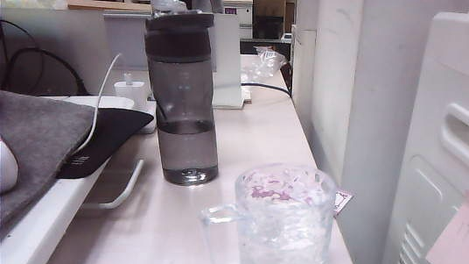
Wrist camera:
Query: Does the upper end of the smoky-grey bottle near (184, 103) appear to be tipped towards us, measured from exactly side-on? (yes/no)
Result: yes
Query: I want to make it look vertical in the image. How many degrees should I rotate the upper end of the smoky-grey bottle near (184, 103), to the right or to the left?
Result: turn it 8 deg right
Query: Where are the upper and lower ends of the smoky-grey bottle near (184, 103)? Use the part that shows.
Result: (171, 11) and (194, 184)
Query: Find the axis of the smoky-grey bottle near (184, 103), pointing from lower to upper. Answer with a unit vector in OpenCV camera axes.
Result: [-0.05, -0.93, -0.37]
